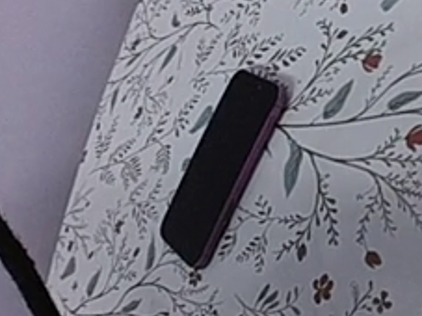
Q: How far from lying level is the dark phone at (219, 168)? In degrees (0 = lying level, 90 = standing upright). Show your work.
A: Ends: upper (265, 78); lower (176, 259)
Axis, lower to upper (right, down, forward): [0.45, -0.89, -0.10]
Up: [-0.76, -0.35, -0.55]
Result: 1 degree
